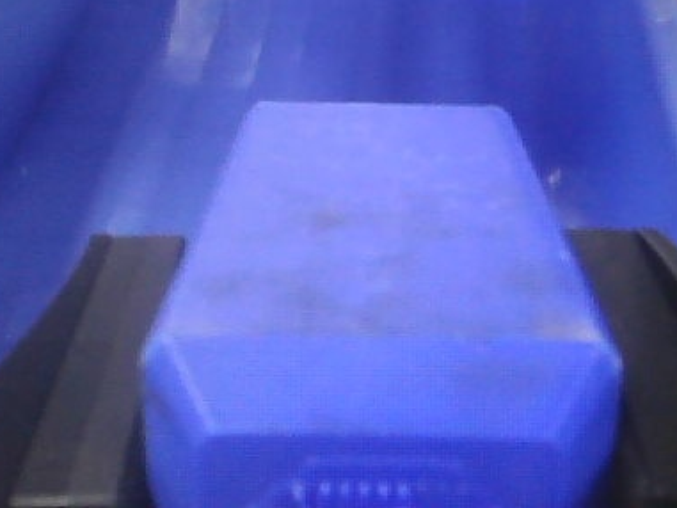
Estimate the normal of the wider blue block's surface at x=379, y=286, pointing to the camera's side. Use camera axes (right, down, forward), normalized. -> x=0.01, y=-0.84, z=-0.55
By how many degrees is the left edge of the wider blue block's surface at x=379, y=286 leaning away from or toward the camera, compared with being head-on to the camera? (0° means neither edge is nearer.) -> 3 degrees toward
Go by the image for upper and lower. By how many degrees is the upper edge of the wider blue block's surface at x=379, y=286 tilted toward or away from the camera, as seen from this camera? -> 55 degrees away
